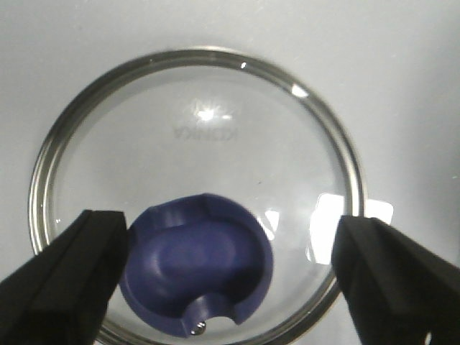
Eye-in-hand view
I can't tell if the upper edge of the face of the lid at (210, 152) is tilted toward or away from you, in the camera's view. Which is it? Toward
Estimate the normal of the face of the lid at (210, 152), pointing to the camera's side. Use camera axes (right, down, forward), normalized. [0.03, 0.22, -0.97]
